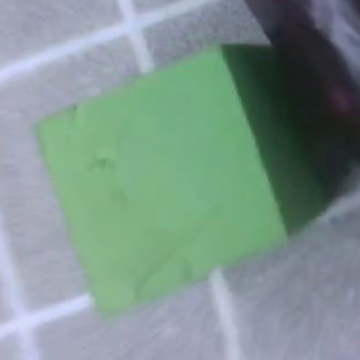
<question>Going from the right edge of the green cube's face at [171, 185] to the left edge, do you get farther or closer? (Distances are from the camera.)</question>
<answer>Farther.</answer>
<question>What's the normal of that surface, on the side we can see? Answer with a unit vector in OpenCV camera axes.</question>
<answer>[-0.33, 0.02, -0.94]</answer>
